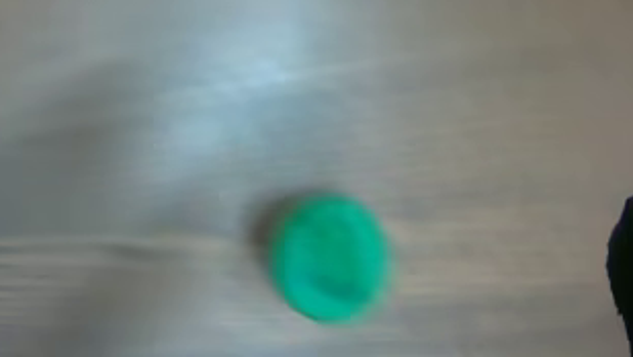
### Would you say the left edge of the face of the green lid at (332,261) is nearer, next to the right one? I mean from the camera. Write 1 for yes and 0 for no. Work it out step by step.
Normal (right, down, forward): x=0.25, y=0.04, z=-0.97
Result: 1

